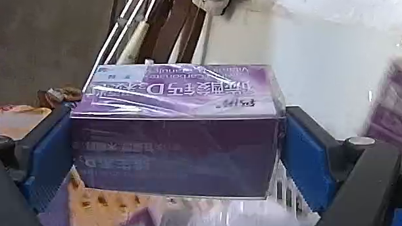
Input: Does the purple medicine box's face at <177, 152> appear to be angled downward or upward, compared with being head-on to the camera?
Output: Downward
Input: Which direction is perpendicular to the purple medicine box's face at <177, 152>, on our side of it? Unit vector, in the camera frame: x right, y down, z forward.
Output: x=0.02, y=0.48, z=-0.88
